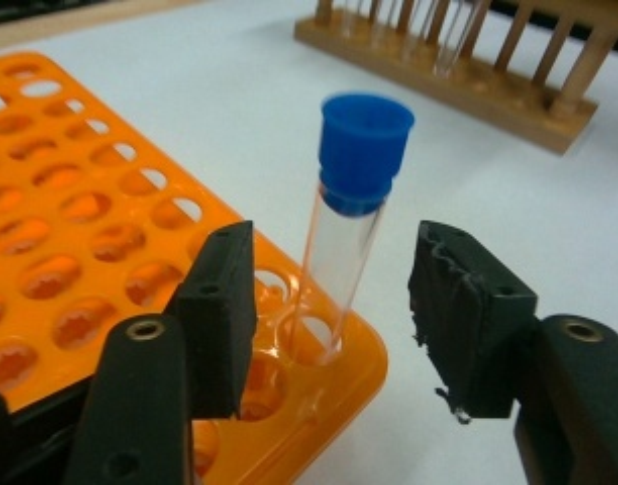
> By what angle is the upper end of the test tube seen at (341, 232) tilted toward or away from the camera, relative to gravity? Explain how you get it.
Ends: upper (374, 95); lower (308, 364)
Axis, lower to upper (right, down, forward): (0.12, -0.69, -0.71)
Up: (0.11, -0.68, -0.72)
Result: 1° away
